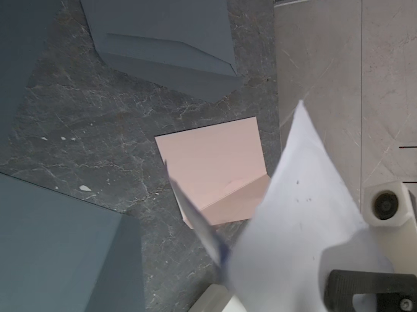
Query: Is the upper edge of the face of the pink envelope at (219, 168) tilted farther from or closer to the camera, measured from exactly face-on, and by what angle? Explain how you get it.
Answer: Normal (right, down, forward): (0.71, -0.05, -0.70)
Result: Farther from the camera by 2 degrees
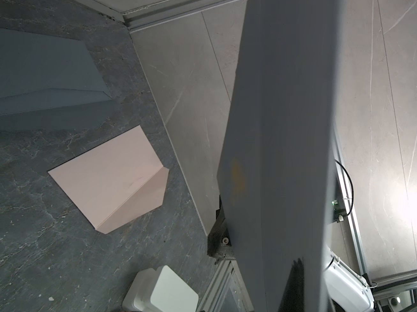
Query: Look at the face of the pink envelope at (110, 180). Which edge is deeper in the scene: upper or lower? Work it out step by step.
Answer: Normal (right, down, forward): (0.85, -0.29, -0.43)
Result: The upper edge
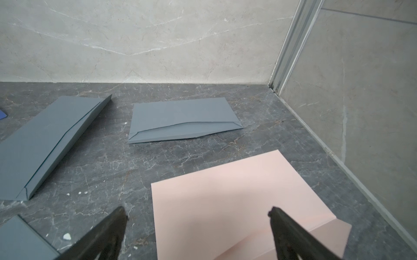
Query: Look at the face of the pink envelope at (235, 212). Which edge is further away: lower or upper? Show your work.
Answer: Normal (right, down, forward): (0.10, -0.74, -0.67)
Result: The upper edge
